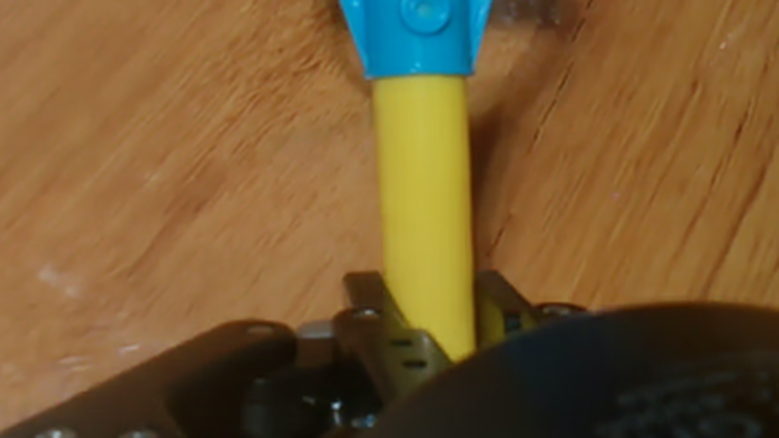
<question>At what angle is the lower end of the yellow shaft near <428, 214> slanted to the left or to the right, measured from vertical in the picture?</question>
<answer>right by 4°</answer>
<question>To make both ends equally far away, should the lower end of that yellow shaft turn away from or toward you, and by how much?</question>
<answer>turn it toward me by 5°</answer>
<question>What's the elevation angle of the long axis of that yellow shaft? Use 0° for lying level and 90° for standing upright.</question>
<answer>20°</answer>
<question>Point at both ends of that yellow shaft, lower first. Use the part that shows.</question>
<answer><440, 359> and <418, 75></answer>
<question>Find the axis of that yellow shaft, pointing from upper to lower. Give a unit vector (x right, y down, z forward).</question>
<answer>x=0.06, y=0.99, z=0.09</answer>
